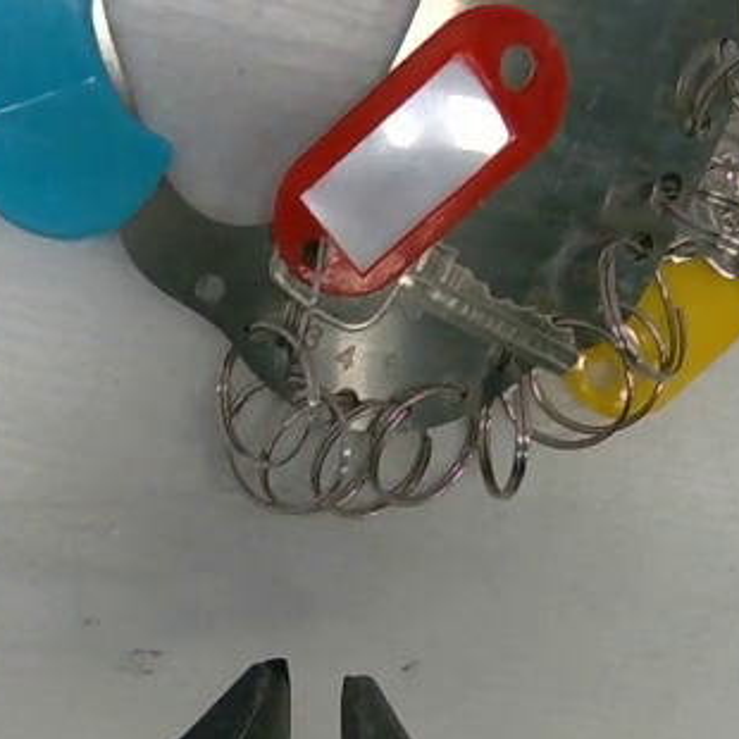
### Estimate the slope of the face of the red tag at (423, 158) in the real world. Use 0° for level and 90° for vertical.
3°

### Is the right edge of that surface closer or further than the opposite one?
further

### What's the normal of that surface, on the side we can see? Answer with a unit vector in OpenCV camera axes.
[0.15, 0.23, -0.96]

